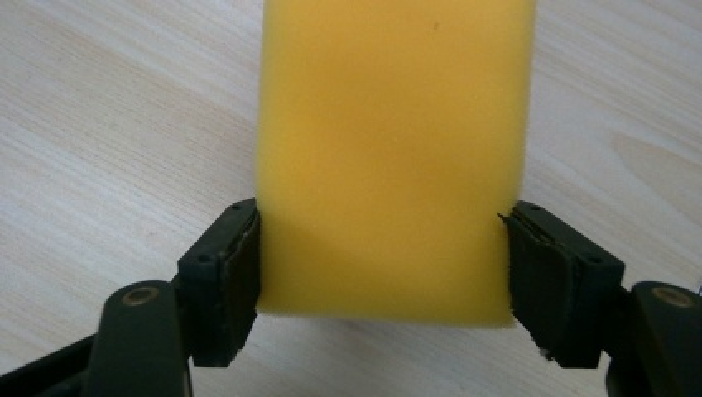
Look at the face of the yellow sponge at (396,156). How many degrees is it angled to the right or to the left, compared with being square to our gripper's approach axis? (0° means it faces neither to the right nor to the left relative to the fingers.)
To the left by 3 deg
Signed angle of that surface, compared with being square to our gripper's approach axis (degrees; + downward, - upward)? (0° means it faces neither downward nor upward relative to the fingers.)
-16
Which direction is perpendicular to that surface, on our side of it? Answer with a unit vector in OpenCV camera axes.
(-0.04, 0.04, -1.00)
